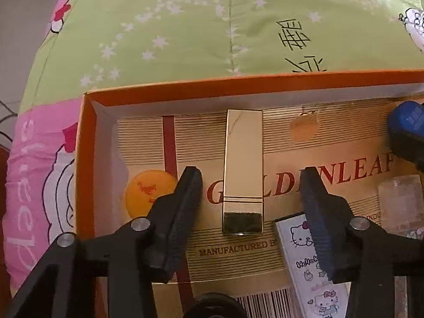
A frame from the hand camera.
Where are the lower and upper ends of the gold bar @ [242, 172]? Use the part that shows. [240, 234] and [245, 110]
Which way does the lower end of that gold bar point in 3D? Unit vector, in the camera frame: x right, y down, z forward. x=-0.09, y=0.94, z=-0.32
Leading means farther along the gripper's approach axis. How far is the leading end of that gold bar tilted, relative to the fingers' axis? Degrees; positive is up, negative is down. 44
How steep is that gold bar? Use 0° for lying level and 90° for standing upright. 2°
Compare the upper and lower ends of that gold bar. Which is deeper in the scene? the upper end
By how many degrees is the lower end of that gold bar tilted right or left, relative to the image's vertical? 2° left
